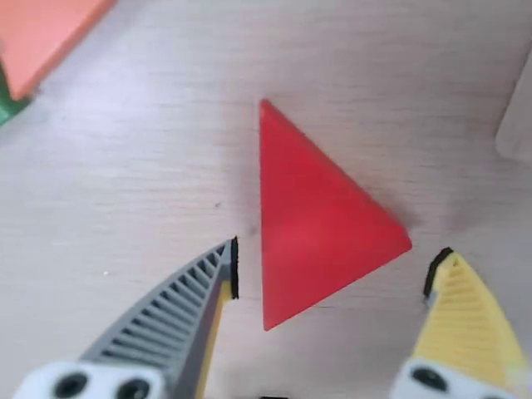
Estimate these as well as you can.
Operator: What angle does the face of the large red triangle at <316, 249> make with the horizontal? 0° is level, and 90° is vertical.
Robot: 8°
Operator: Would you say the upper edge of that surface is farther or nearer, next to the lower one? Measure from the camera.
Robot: nearer
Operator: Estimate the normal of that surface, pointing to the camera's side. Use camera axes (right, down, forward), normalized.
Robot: [-0.11, 0.53, -0.84]
